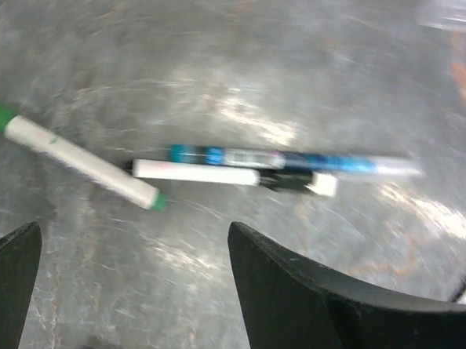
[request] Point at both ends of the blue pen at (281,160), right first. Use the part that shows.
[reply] (424,169) and (170,153)
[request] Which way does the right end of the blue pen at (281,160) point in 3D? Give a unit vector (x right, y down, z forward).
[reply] [0.95, 0.06, 0.32]
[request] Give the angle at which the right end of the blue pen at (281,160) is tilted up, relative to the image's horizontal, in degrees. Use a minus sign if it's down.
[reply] -4
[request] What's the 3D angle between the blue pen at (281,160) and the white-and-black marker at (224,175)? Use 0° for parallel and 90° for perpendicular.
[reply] 2 degrees
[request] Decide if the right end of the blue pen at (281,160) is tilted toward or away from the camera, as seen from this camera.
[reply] Away
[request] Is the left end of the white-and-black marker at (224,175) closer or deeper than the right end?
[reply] Closer
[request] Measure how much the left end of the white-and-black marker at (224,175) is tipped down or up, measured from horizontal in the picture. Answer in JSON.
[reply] {"direction": "up", "degrees": 5}
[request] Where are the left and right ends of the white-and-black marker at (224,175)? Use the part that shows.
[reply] (126,166) and (336,185)
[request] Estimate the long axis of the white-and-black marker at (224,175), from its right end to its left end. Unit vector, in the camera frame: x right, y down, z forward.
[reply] [-0.95, -0.09, -0.30]
